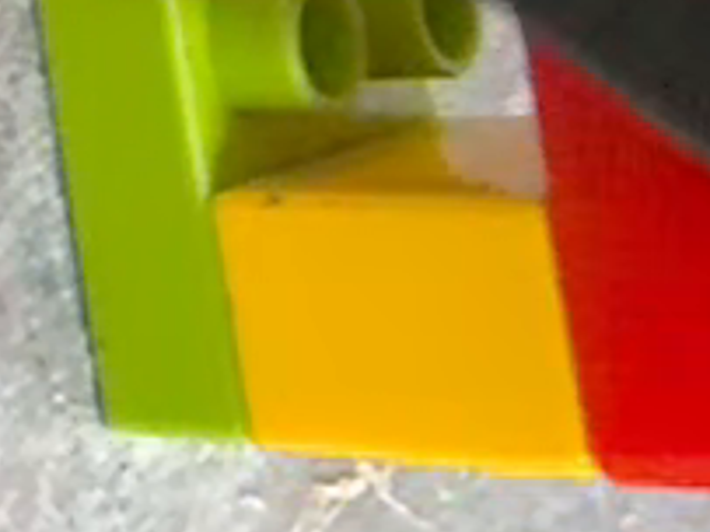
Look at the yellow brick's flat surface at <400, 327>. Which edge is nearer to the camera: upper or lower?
Upper
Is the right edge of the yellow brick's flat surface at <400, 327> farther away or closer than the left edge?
Closer
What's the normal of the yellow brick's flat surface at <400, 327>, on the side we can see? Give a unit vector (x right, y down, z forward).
[-0.40, 0.33, -0.85]
